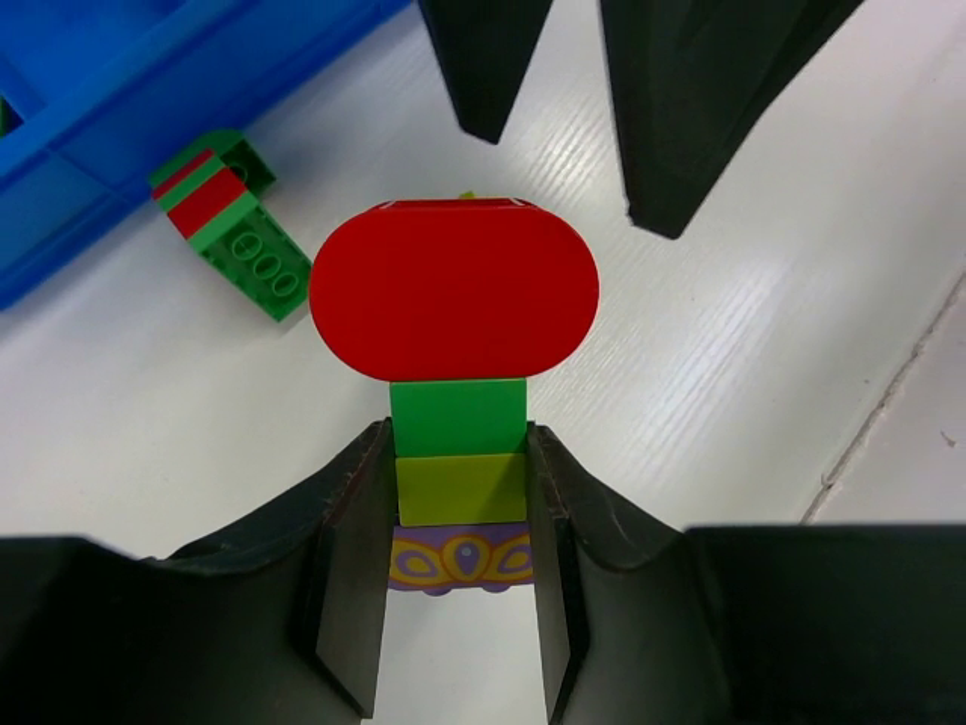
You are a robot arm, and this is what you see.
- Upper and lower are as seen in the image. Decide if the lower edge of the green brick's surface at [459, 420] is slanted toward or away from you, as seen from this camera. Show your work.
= Normal (right, down, forward): x=0.06, y=0.30, z=-0.95
Result: Away from me
